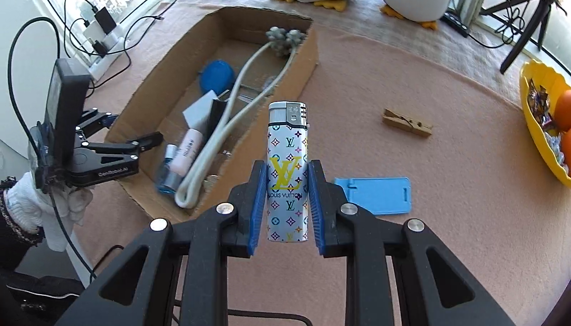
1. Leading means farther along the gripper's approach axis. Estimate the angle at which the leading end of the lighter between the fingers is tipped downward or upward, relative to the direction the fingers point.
Up by 59 deg.
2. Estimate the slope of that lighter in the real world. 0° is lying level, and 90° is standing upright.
16 deg.
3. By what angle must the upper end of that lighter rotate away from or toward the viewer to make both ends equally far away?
0 deg.
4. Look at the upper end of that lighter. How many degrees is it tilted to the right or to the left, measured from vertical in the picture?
Right by 1 deg.
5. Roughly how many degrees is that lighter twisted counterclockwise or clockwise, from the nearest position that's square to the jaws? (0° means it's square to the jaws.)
CW by 1 deg.
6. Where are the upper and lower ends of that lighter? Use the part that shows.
(x=288, y=101) and (x=285, y=242)
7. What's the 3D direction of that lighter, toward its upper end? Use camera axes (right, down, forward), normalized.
(0.02, -1.00, 0.04)
